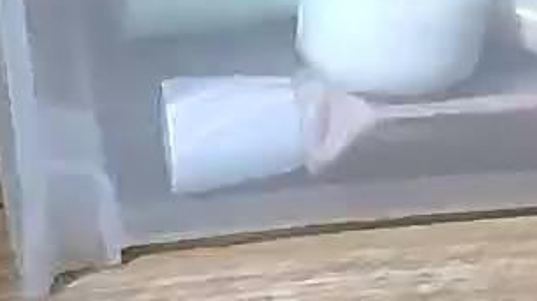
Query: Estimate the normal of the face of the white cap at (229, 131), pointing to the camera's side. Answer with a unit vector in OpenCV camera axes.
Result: (0.23, 0.58, -0.78)
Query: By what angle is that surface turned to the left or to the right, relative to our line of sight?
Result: to the right by 14°
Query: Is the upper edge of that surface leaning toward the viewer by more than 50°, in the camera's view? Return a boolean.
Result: false
